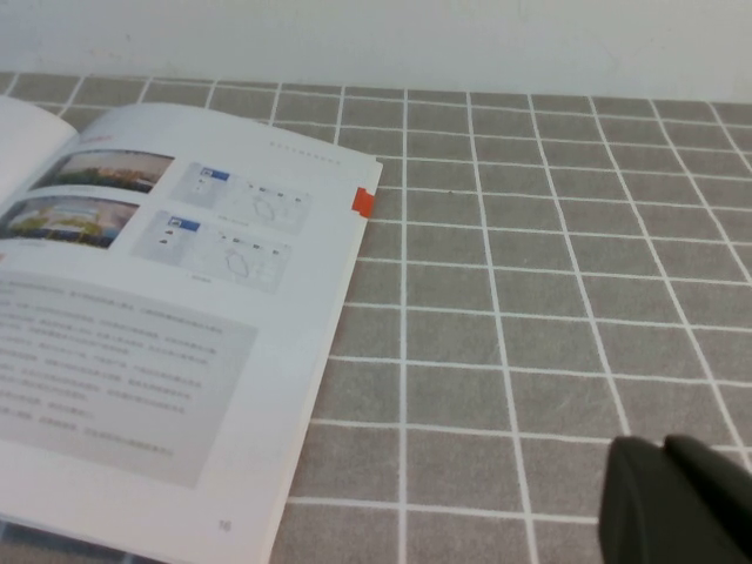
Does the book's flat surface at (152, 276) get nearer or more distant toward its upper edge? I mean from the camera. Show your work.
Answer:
Normal (right, down, forward): (0.28, -0.71, -0.65)
Result: More distant.
